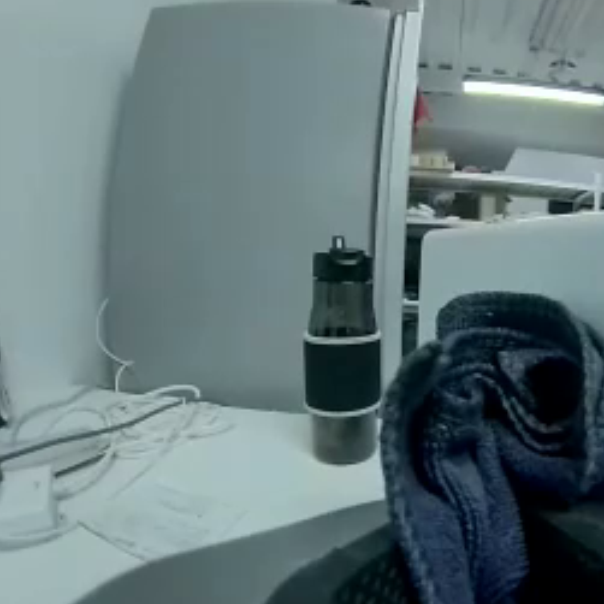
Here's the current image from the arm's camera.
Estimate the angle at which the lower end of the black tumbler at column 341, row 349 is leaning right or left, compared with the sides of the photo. Right by 1°
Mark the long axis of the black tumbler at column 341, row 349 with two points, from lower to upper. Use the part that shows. column 347, row 463 and column 341, row 237
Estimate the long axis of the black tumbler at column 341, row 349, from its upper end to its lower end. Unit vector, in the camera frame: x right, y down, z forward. x=0.00, y=1.00, z=0.02
